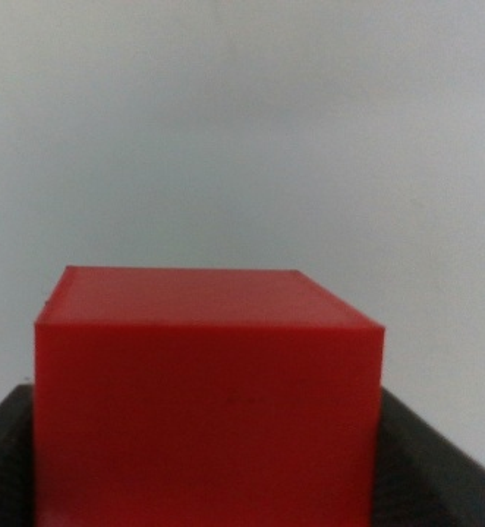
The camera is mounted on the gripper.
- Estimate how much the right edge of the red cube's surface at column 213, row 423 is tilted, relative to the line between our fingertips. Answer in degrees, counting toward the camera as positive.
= -4
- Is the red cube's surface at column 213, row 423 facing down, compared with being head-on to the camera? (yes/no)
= yes
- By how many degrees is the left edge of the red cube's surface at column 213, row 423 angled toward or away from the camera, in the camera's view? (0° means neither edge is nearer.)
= toward the camera by 9°
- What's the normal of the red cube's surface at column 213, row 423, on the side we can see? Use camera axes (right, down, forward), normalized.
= (0.19, 0.11, -0.98)
